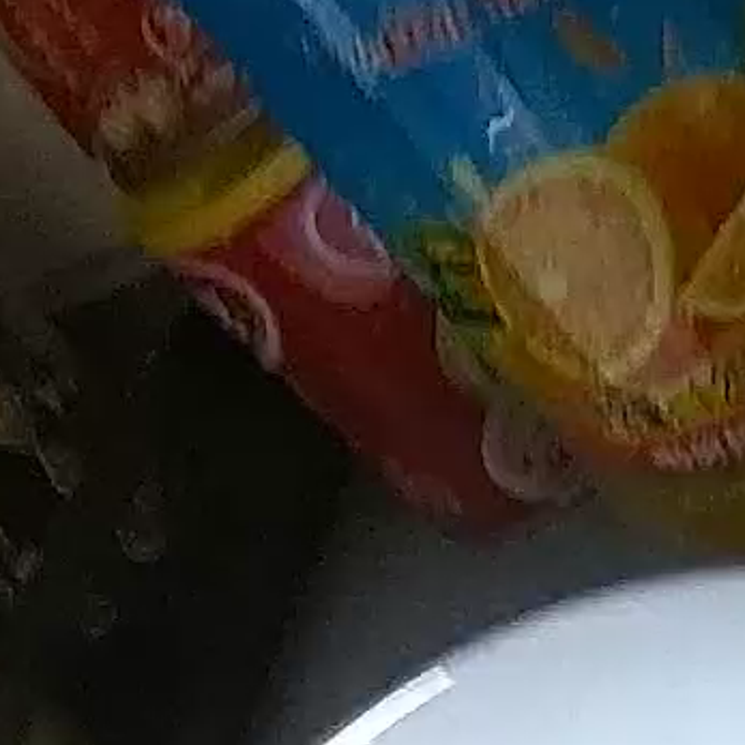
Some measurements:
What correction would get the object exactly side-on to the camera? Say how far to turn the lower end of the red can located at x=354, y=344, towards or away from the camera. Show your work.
Ends: lower x=536, y=534; upper x=179, y=153
Axis, upper to lower (right, down, forward): [0.63, 0.64, 0.43]
Result: turn it 25 deg towards the camera
